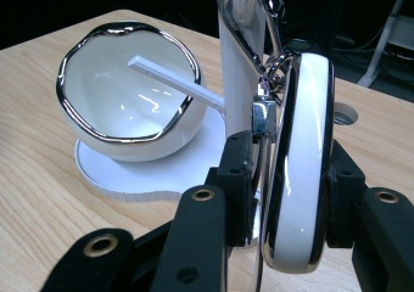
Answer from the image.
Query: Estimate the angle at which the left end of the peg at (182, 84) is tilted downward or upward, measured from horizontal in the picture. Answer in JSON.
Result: {"direction": "up", "degrees": 26}
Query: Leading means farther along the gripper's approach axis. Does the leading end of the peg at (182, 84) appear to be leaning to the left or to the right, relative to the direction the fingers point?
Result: right
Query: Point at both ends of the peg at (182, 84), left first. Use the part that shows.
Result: (130, 59) and (227, 107)
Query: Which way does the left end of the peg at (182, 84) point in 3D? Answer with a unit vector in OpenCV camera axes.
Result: (-0.89, -0.37, -0.28)
